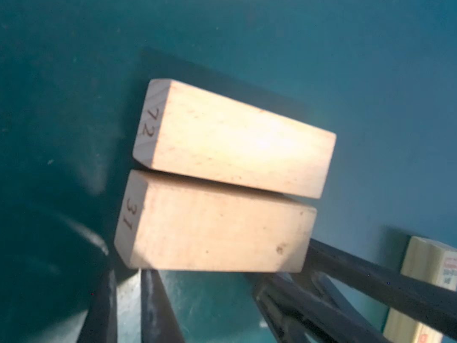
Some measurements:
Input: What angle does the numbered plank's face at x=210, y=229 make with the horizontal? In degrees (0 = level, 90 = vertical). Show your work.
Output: Normal (right, down, forward): [0.61, 0.30, -0.74]
Up: [0.64, 0.27, -0.72]
Result: 2 deg.
